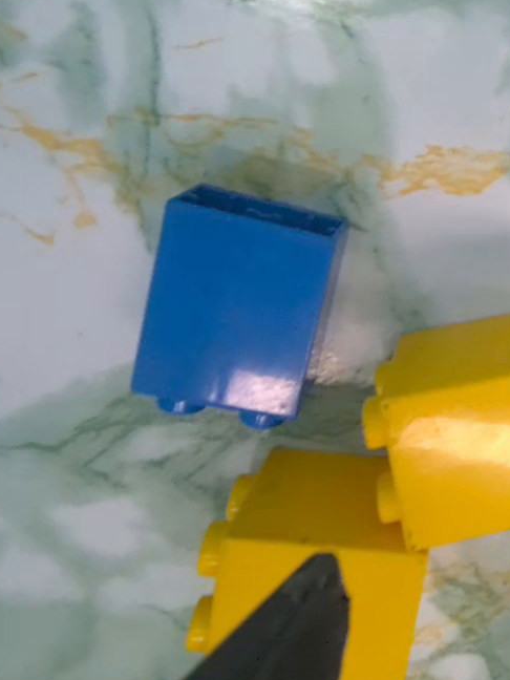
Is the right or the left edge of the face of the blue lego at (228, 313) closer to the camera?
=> The right edge.
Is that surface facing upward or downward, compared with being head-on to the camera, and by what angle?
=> 20° downward.
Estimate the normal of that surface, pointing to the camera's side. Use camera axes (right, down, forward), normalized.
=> x=-0.26, y=0.36, z=-0.89
